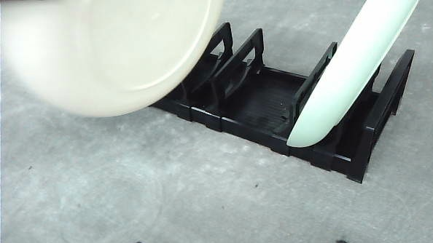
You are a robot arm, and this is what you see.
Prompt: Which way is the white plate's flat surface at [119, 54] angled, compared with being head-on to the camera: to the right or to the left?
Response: right

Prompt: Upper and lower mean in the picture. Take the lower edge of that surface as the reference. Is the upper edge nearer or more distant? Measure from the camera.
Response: nearer

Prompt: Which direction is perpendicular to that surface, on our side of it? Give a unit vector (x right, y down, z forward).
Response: (0.64, 0.36, -0.68)

